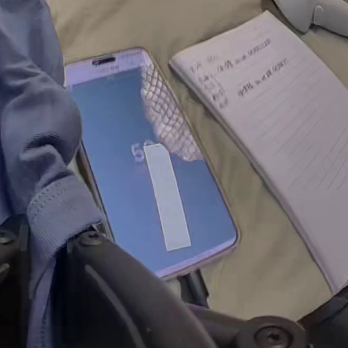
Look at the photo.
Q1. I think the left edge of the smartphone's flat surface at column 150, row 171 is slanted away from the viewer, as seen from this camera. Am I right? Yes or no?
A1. No

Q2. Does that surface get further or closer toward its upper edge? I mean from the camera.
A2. Further

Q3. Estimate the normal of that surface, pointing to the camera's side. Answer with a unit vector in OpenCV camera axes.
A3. x=0.32, y=-0.33, z=-0.89

